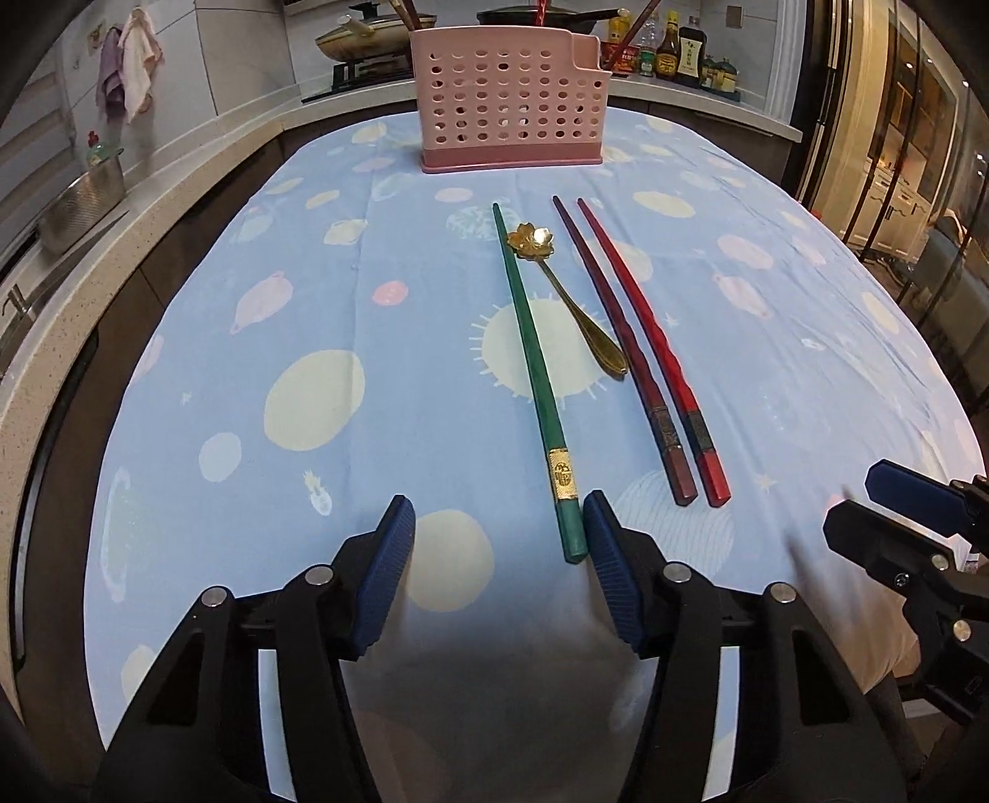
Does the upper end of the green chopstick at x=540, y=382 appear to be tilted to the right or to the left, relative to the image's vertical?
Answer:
left
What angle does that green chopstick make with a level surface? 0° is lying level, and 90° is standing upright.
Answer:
1°
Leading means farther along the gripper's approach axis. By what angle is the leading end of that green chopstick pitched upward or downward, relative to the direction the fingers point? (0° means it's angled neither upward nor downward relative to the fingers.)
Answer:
38° up
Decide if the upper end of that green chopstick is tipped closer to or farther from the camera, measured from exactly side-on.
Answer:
farther
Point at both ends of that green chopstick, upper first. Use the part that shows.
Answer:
x=494, y=203 and x=578, y=563
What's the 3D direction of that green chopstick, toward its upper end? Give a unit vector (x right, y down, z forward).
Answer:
[-0.11, -0.80, 0.59]
